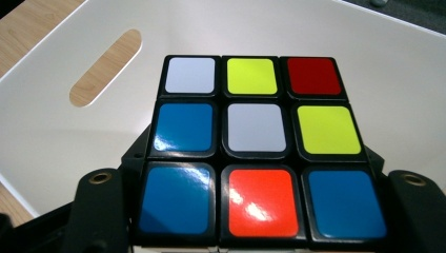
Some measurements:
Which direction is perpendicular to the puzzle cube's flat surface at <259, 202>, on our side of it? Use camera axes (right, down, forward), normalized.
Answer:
x=0.00, y=-0.50, z=-0.86
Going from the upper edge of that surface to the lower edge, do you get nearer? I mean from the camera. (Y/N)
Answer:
Y
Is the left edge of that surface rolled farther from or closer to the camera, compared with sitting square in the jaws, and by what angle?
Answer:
1 degree farther from the camera.
